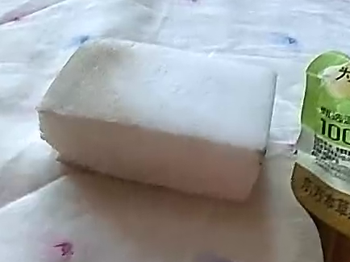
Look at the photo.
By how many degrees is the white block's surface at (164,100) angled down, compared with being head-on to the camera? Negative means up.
-50

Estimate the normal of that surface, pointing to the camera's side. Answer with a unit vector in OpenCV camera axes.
x=0.08, y=-0.72, z=-0.69

